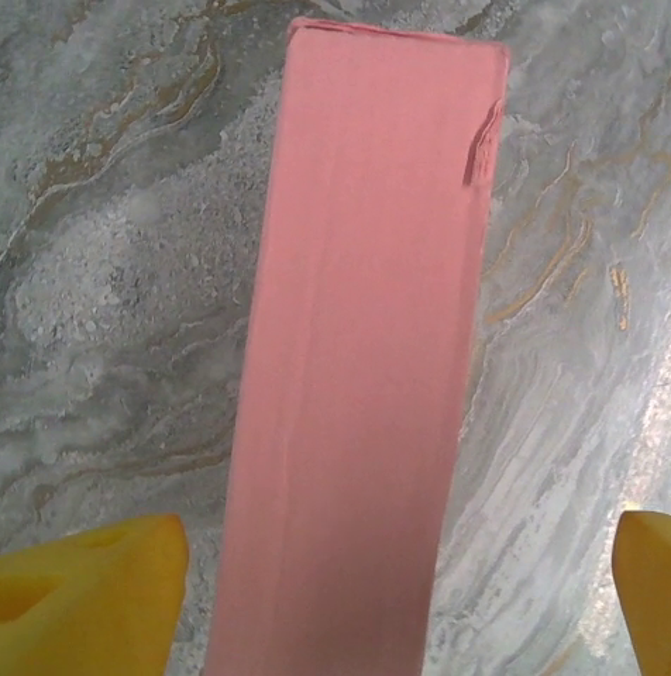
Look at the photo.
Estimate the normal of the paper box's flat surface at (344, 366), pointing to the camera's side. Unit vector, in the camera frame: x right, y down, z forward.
x=-0.11, y=0.02, z=-0.99
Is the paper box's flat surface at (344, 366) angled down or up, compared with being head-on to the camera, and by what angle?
Down by 4 deg
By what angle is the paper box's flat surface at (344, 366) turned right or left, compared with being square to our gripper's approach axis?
0 deg
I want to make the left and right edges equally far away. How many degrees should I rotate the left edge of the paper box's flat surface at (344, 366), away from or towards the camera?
Turn it towards the camera by 5 deg
